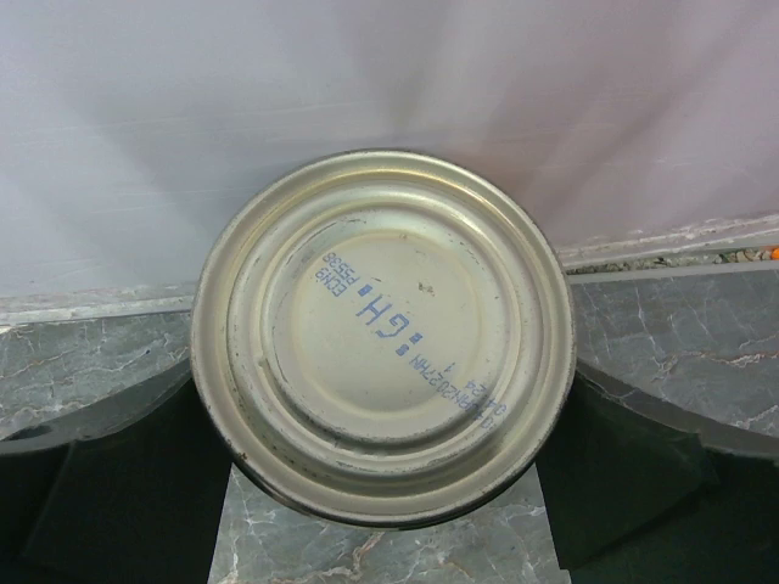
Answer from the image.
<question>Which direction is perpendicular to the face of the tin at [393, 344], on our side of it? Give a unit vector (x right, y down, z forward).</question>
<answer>x=0.02, y=-0.23, z=-0.97</answer>
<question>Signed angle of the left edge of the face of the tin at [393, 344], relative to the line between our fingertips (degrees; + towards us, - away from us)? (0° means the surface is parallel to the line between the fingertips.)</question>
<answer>1</answer>
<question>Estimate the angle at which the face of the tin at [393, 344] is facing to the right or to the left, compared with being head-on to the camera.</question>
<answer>Right by 1°</answer>
